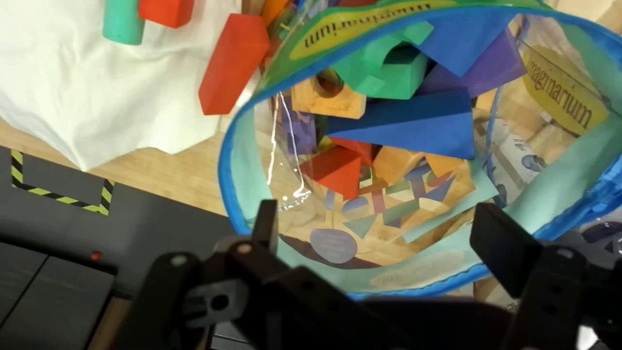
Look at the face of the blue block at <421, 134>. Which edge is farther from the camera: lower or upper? Lower.
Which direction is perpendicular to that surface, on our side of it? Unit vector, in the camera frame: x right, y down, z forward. [-0.18, 0.75, -0.63]
